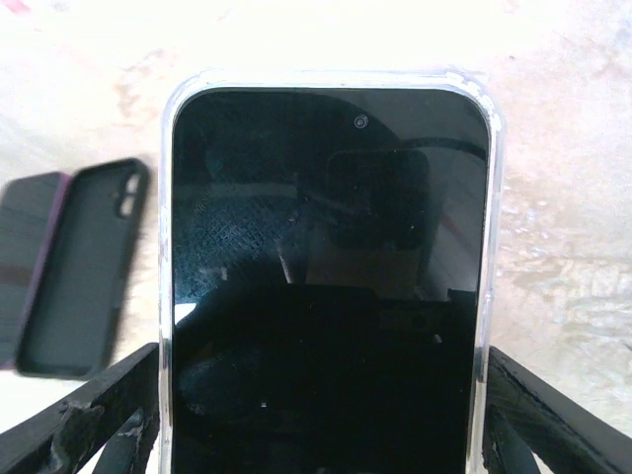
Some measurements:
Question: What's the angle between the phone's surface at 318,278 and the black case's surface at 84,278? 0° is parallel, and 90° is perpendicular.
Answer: 28 deg

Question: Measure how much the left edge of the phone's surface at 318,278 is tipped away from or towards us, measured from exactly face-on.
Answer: away by 3 deg

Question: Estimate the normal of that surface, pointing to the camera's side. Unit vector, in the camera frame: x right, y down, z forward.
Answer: [-0.05, 0.04, -1.00]

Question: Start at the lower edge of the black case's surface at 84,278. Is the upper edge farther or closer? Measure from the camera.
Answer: farther

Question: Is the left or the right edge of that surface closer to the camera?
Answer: right

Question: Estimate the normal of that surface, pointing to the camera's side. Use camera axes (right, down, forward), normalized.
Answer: [-0.31, -0.36, -0.88]

